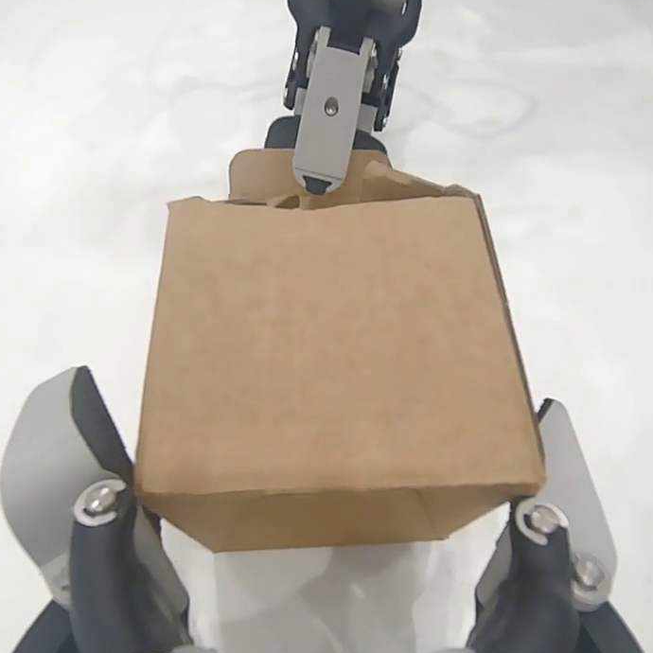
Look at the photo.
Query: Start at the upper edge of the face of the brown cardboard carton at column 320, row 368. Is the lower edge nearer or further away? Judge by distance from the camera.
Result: Nearer
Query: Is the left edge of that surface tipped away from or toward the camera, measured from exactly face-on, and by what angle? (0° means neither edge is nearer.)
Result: 0°
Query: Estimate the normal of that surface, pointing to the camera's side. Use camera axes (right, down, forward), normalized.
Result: [0.01, -0.60, -0.80]
